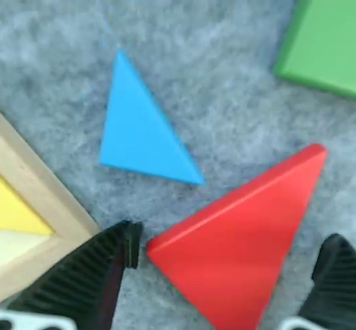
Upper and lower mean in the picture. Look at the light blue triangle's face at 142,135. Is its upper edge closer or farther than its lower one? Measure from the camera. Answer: Closer
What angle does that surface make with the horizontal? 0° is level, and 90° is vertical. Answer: 1 degree
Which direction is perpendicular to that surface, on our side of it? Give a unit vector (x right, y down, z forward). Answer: [0.05, 0.39, -0.92]
